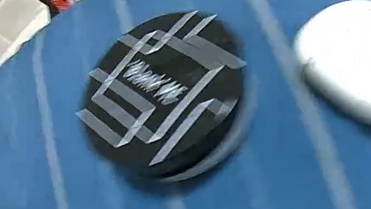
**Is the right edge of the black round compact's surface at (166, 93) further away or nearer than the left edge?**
Nearer

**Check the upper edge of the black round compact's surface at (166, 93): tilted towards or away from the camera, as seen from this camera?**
Away from the camera

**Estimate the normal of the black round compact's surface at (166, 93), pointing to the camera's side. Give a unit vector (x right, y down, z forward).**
(-0.39, -0.38, -0.84)

